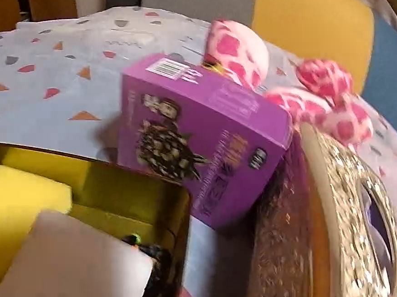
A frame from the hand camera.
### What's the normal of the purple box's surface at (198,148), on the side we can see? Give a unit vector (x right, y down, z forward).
x=-0.33, y=0.47, z=-0.82

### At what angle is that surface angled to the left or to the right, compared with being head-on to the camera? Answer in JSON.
{"direction": "left", "degrees": 22}

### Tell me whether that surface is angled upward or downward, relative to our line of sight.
Down

